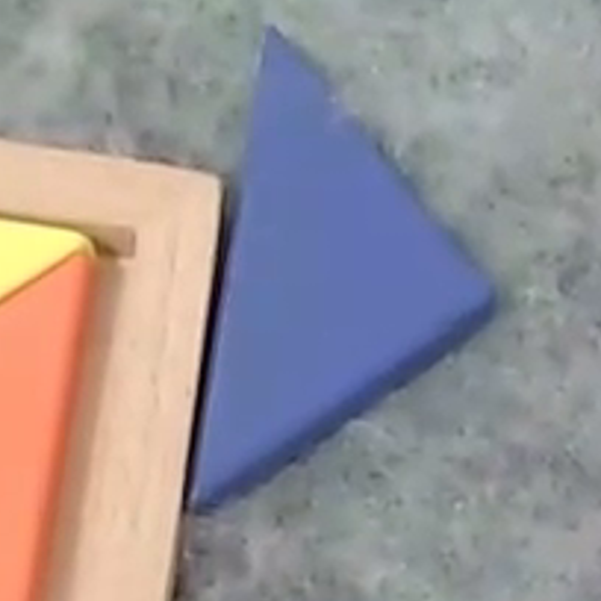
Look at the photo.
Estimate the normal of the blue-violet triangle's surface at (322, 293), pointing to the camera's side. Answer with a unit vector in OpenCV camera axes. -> x=0.02, y=-0.42, z=-0.91
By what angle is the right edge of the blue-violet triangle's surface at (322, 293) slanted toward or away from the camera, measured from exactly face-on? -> Away by 2°.
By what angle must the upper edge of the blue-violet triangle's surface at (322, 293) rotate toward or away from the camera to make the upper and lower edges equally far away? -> Turn it toward the camera by 25°.
